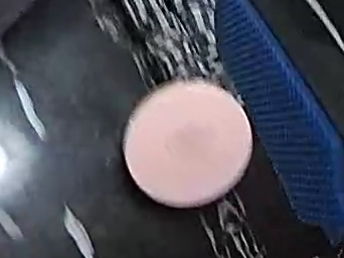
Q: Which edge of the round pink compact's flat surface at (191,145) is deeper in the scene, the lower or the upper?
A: Lower.
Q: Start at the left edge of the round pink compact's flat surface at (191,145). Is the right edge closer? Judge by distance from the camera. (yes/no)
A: No.
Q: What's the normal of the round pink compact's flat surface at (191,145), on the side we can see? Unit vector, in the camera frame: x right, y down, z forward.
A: (0.16, 0.19, -0.97)
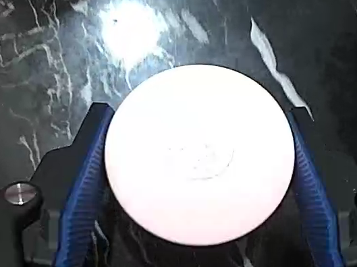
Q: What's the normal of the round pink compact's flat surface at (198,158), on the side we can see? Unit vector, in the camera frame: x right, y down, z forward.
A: (0.00, -0.17, -0.99)
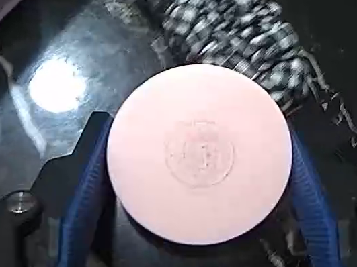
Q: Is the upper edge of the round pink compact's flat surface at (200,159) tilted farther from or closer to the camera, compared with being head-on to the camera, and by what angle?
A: Farther by 1 deg.
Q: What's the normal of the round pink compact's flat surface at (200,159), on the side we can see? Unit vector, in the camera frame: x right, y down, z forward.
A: (-0.01, -0.08, -1.00)
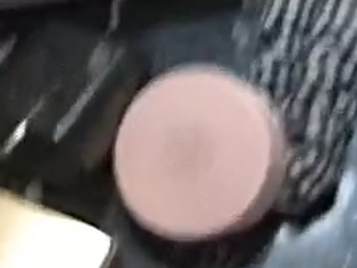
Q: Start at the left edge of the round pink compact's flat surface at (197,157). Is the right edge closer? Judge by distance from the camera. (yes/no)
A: Yes.
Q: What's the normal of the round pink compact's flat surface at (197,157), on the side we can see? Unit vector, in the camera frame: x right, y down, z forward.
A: (-0.41, -0.21, -0.89)
